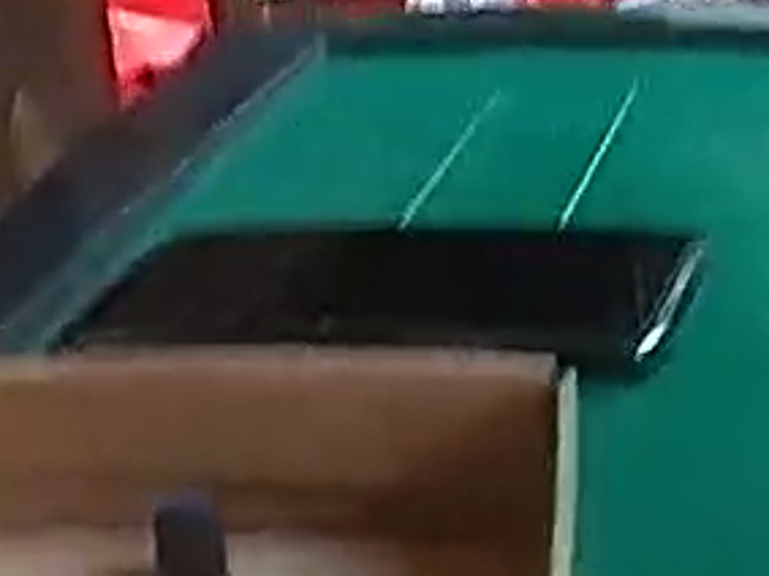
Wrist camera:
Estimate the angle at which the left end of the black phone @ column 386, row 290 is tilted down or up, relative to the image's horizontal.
1 deg up

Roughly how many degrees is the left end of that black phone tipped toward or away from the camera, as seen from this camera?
25 deg away

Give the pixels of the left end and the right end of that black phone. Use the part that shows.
column 65, row 293 and column 705, row 309

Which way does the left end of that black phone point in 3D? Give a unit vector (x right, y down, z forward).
(-0.91, 0.01, 0.41)

